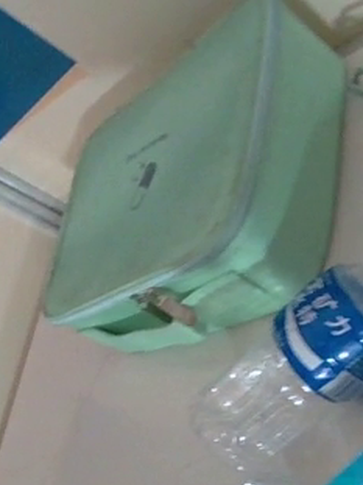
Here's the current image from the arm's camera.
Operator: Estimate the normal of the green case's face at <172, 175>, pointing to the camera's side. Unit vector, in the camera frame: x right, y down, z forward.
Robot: [-0.76, -0.44, -0.48]
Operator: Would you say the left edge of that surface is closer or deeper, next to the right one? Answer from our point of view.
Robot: Deeper.
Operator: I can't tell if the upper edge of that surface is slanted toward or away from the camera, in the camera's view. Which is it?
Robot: Away from the camera.
